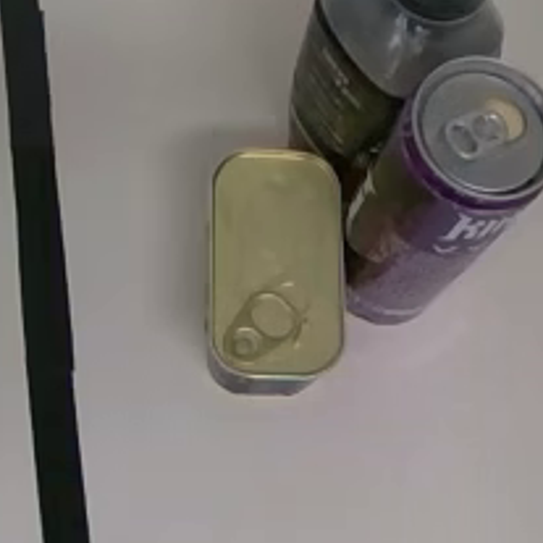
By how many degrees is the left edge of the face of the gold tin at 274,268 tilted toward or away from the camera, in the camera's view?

toward by 7 degrees

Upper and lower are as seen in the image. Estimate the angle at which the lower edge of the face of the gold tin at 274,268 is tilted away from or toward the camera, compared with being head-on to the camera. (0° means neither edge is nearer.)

toward by 17 degrees

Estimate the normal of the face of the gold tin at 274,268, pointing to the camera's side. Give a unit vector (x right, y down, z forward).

(0.12, -0.29, -0.95)

